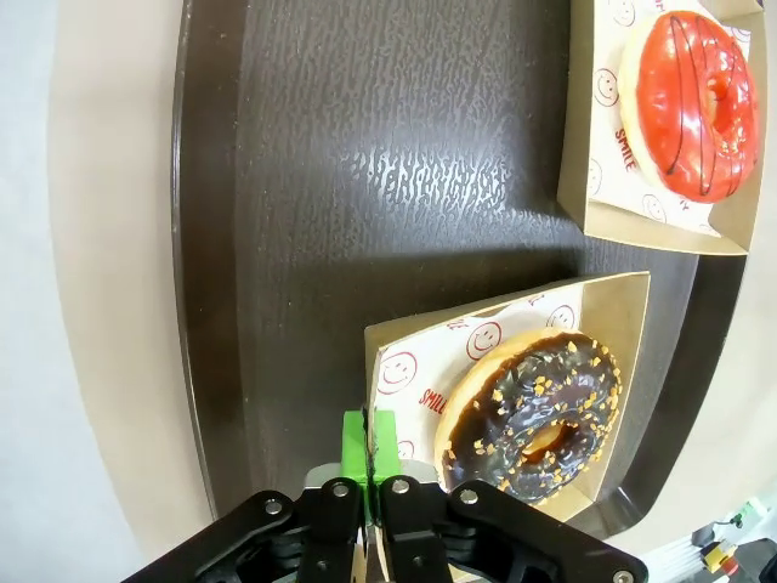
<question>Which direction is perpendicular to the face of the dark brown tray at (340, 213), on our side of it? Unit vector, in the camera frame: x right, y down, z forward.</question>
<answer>[0.20, 0.32, -0.93]</answer>
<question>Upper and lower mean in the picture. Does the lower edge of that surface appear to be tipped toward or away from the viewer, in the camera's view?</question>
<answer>Away</answer>
